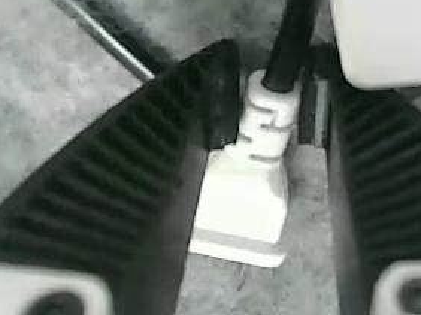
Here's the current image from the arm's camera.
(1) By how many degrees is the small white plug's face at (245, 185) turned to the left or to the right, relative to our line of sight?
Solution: 12° to the left
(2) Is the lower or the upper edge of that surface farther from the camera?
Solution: the lower edge
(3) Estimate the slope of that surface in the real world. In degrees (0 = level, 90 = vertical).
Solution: 4°
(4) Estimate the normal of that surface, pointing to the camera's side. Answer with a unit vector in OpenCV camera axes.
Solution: x=-0.19, y=0.68, z=-0.70
